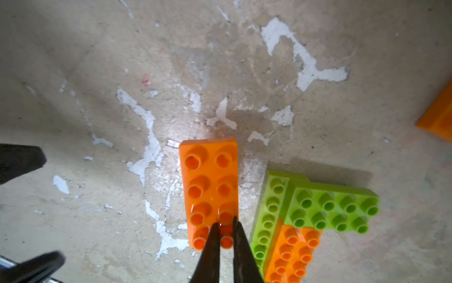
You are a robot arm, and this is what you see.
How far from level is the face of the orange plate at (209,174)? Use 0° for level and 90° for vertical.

9°.

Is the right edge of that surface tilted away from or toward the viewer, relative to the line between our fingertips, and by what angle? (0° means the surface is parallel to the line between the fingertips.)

Toward the viewer by 2°.

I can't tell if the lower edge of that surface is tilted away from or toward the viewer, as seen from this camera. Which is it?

Away from the viewer.

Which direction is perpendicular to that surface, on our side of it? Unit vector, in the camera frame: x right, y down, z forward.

x=-0.04, y=0.21, z=-0.98

